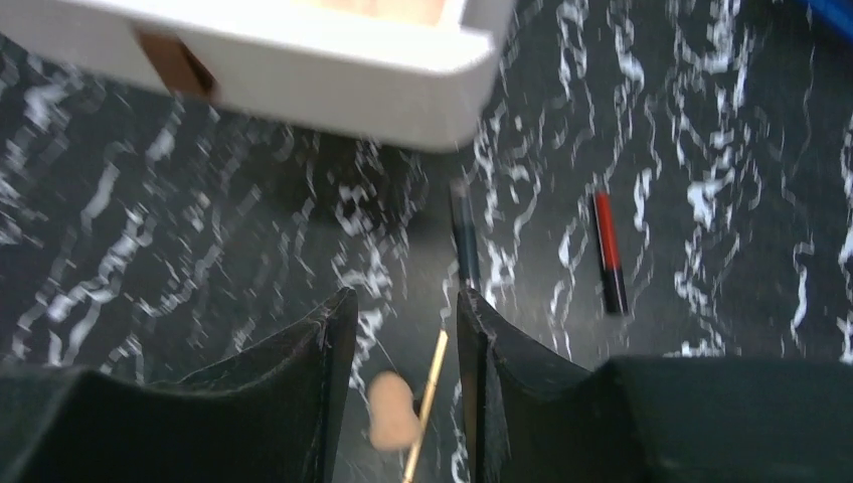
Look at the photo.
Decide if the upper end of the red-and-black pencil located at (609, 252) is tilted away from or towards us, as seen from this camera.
Away from us
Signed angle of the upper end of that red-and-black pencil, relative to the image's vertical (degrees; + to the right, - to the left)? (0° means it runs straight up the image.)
-8
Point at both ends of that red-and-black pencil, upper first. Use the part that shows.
(600, 192) and (618, 314)
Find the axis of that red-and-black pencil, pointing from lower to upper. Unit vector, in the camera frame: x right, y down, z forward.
[-0.06, -0.98, 0.20]
